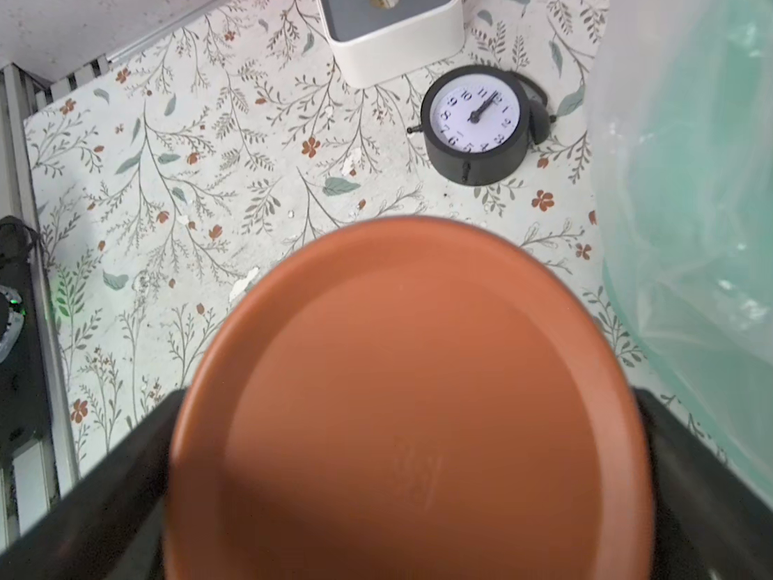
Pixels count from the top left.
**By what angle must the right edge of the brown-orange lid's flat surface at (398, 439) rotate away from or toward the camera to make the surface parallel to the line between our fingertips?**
turn it 1° toward the camera

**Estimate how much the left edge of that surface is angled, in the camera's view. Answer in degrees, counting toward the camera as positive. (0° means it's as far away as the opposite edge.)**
0

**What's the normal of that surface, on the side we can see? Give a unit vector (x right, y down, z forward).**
(-0.03, -0.18, -0.98)

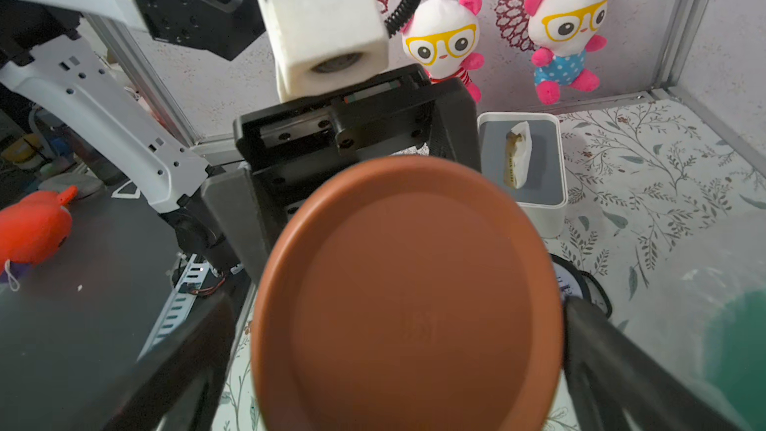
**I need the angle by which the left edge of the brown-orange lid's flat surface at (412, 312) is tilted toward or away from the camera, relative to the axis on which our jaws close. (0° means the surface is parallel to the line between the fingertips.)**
3° toward the camera

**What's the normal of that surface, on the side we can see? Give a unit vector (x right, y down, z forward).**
(0.01, 0.15, -0.99)

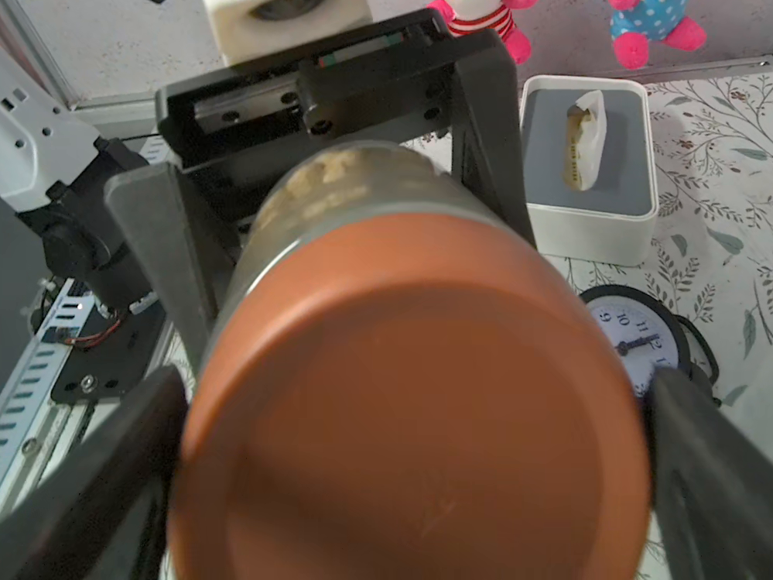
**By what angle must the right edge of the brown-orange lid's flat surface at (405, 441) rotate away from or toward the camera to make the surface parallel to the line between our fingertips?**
turn it 7° toward the camera

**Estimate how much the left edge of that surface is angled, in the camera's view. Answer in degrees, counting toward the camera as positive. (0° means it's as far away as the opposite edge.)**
7

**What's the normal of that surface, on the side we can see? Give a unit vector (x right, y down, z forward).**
(0.06, 0.45, -0.89)

